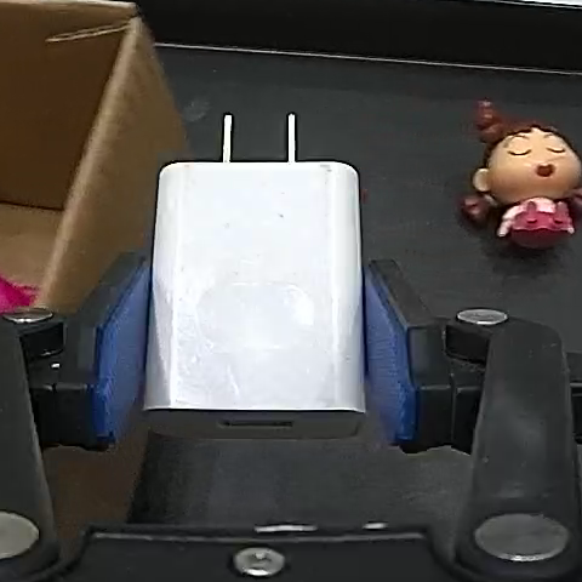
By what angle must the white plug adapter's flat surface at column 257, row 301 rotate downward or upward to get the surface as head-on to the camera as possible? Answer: Turn it 25 degrees downward
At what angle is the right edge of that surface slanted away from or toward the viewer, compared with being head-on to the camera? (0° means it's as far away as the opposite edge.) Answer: 5 degrees toward the viewer
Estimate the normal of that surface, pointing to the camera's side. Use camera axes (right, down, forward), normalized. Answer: [-0.05, -0.43, -0.90]
